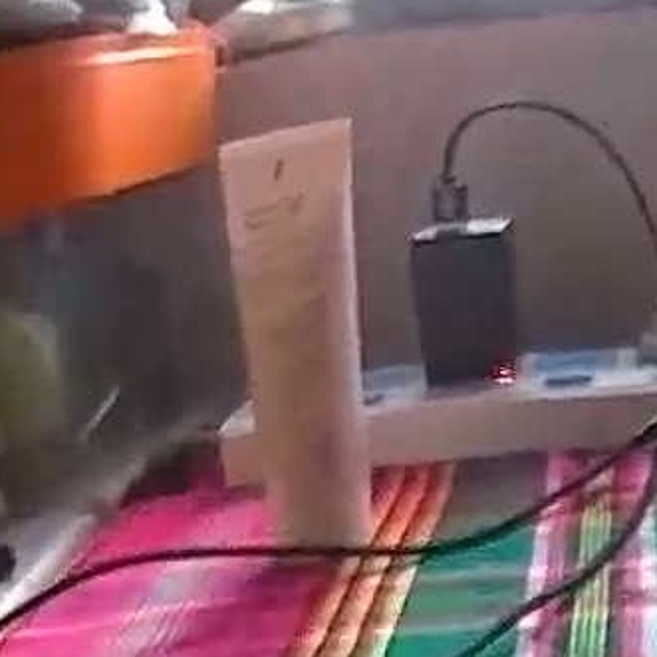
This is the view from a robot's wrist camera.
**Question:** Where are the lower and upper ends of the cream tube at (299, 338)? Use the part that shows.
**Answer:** (327, 550) and (281, 129)

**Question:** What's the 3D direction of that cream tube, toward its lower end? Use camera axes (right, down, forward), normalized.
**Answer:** [0.14, 0.99, 0.07]

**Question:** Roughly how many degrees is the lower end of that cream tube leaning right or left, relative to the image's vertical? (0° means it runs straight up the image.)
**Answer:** 6 degrees right

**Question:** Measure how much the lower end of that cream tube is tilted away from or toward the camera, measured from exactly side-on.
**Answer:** 4 degrees away

